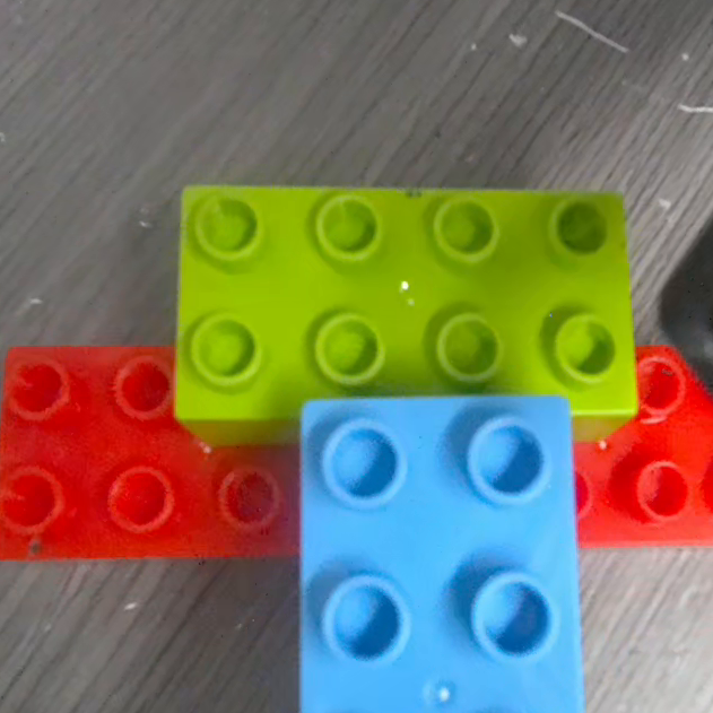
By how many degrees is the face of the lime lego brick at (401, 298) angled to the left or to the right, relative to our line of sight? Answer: 1° left
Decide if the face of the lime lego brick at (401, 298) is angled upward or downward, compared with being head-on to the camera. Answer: up
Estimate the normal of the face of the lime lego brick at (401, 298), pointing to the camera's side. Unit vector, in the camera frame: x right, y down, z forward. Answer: [-0.08, -0.27, -0.96]
